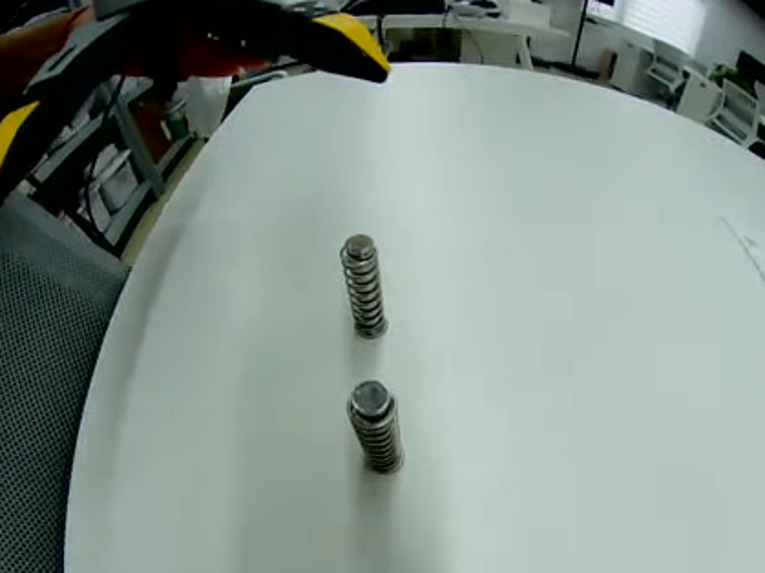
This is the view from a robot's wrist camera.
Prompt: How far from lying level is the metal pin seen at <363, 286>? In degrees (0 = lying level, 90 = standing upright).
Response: 90°.

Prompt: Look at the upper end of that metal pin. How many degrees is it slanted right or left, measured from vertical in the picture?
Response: 9° left.

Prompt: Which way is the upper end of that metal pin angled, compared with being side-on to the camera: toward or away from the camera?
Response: Toward.

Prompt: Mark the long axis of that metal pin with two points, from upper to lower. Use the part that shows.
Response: <355, 235> and <372, 337>

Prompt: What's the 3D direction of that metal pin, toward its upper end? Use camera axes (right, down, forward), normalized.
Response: (-0.07, -0.69, -0.72)

